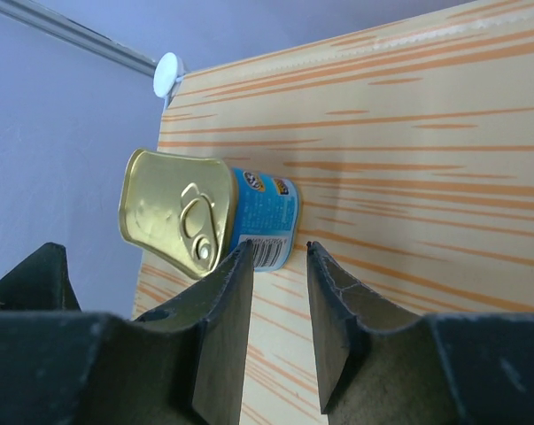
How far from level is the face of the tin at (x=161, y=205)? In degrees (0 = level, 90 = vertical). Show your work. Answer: Normal (right, down, forward): x=-0.67, y=-0.05, z=-0.74
Up: x=-0.70, y=-0.07, z=-0.71
Result: 3°
